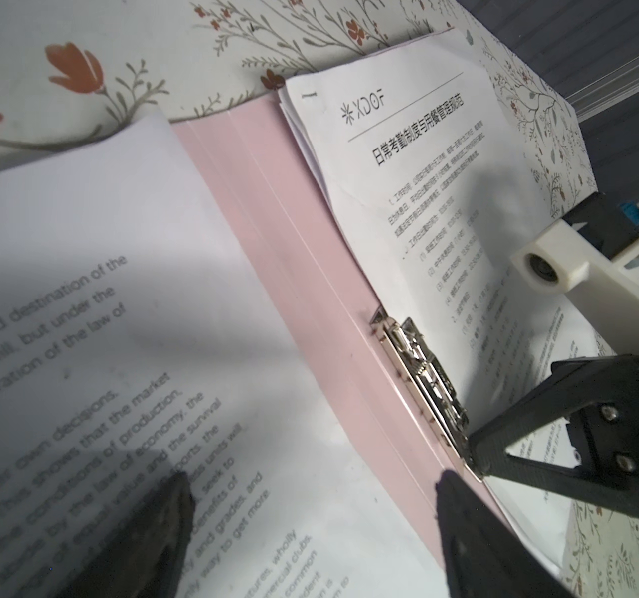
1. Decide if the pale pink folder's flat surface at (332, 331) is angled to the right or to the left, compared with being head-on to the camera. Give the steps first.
Normal (right, down, forward): (0.61, -0.22, -0.76)
Result: right
